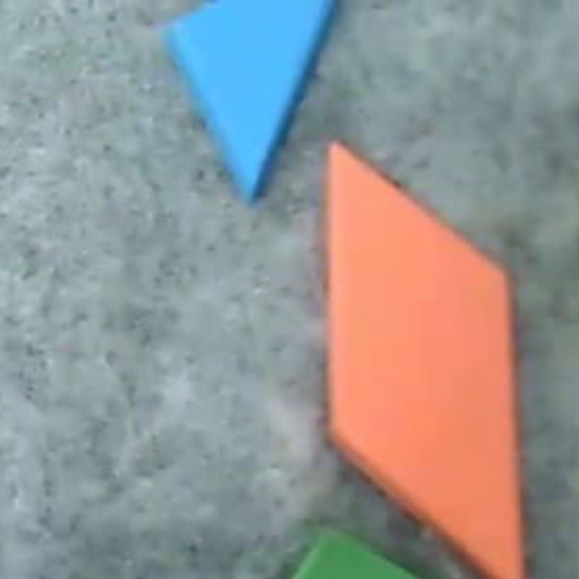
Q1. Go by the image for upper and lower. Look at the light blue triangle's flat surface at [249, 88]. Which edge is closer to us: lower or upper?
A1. The lower edge.

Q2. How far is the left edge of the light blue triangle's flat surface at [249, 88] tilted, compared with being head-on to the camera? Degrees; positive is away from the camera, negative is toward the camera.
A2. 0

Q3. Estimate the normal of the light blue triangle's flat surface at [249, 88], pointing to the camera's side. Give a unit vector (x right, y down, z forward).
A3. [0.05, -0.36, -0.93]

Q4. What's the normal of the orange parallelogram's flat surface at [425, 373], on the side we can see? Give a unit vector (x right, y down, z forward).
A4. [0.05, -0.37, -0.93]

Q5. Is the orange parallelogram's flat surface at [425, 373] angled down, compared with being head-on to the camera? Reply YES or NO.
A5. NO

